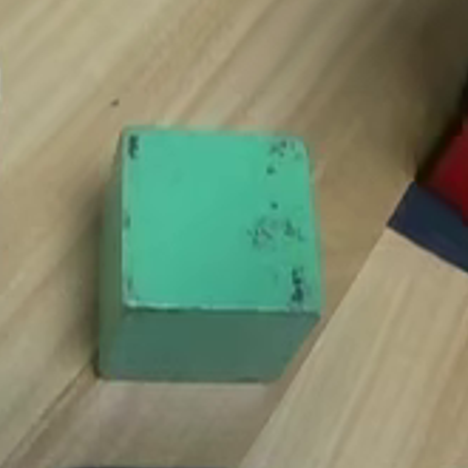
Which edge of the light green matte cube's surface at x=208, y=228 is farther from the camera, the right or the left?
right
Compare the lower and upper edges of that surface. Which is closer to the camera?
lower
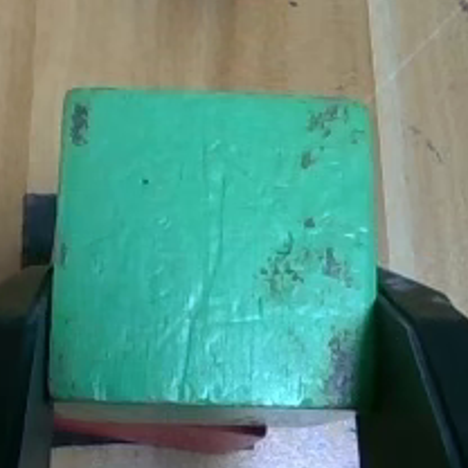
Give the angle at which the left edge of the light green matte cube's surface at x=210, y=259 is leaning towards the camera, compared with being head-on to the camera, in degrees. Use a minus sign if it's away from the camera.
7
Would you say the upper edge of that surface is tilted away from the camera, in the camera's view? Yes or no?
yes
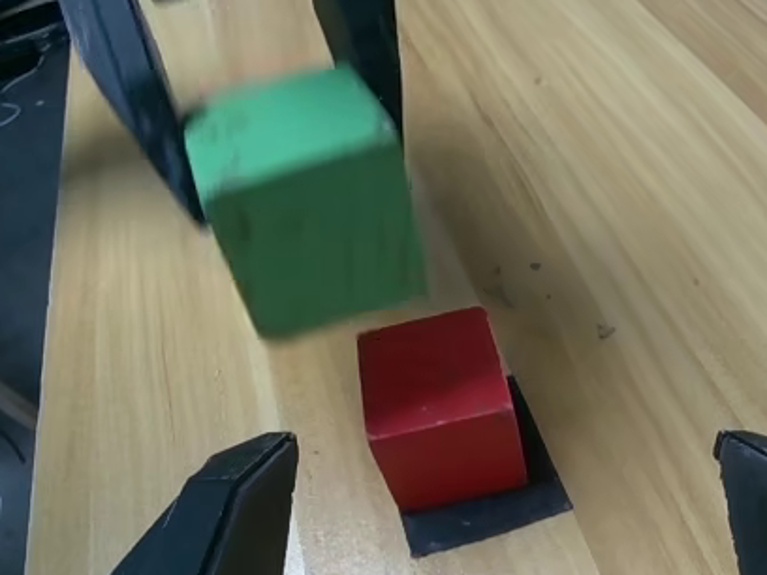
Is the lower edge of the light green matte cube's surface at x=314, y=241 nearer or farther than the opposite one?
farther
